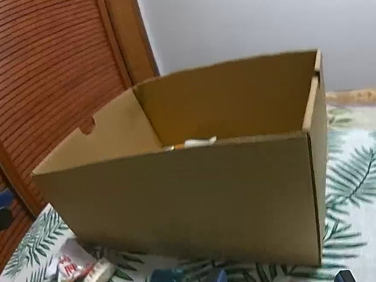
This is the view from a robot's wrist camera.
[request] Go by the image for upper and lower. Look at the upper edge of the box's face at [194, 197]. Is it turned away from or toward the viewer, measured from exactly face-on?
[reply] Toward
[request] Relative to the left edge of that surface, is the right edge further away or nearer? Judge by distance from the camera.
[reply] Nearer
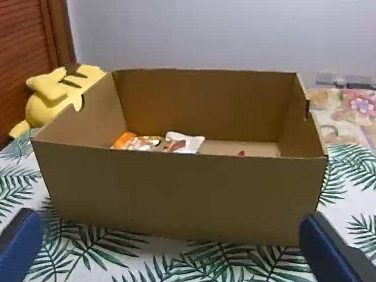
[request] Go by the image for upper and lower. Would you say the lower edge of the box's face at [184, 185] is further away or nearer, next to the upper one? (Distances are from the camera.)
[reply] Further away
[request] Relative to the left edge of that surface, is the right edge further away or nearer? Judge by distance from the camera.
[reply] Nearer
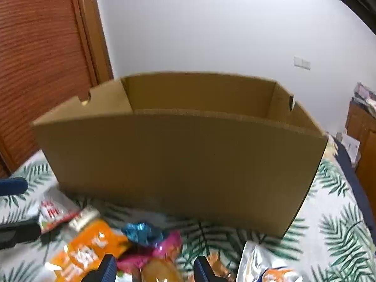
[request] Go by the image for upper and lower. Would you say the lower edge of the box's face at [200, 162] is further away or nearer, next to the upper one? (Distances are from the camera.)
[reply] Further away
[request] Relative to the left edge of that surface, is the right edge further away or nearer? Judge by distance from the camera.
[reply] Nearer
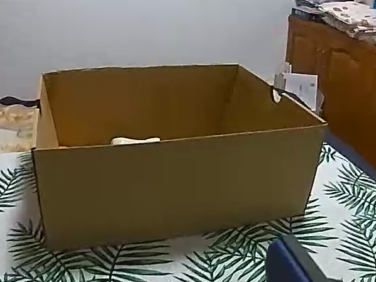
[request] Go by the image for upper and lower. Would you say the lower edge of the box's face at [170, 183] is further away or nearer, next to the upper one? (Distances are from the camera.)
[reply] Further away
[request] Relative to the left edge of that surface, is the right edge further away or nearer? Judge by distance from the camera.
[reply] Further away
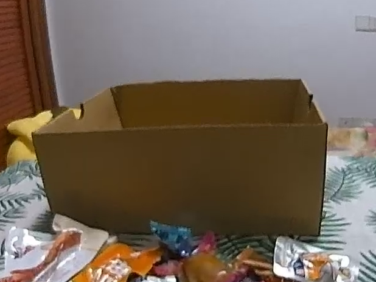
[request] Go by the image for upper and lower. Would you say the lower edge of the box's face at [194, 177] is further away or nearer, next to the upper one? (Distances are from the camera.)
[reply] Further away
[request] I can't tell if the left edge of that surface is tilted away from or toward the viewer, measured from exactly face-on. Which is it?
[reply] Away
